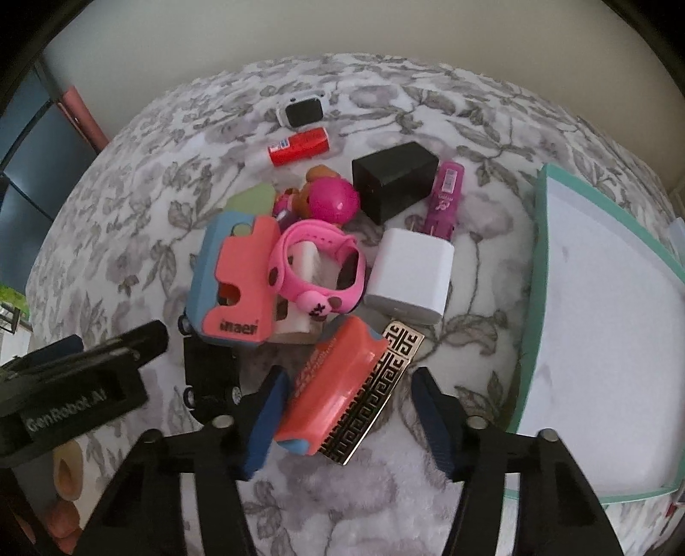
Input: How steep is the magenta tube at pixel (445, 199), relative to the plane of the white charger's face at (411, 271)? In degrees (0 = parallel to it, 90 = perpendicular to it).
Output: 0°.
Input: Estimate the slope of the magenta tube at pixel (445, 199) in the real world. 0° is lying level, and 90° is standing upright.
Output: 1°.
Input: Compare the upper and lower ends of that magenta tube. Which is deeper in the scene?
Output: Upper.
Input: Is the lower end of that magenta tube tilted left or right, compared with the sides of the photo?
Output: Left.
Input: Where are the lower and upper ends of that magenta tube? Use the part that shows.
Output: (436, 237) and (451, 161)
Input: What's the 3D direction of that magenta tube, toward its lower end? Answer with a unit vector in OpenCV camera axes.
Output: (-0.35, 0.87, -0.34)
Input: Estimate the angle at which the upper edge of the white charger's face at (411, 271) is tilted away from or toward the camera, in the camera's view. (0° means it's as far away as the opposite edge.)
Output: 26° away.
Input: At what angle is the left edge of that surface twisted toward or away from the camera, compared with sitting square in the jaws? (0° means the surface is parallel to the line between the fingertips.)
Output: 6° away.
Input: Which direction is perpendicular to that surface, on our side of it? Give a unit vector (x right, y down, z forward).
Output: (-0.12, -0.40, -0.91)
